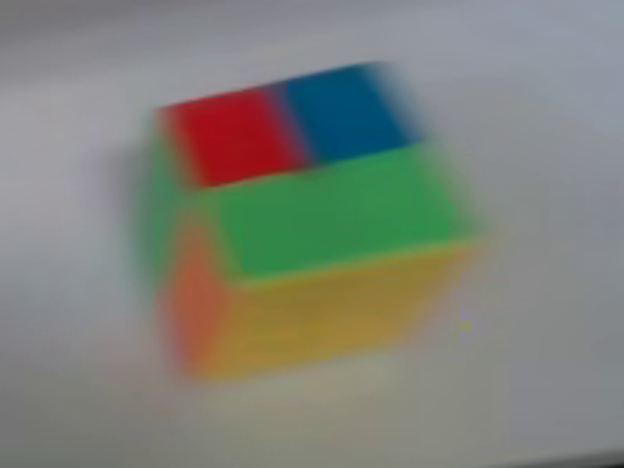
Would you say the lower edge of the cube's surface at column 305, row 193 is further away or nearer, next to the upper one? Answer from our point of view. Nearer.
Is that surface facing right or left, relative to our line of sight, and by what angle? Right by 16 degrees.
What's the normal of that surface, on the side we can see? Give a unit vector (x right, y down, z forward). [0.24, -0.54, -0.81]
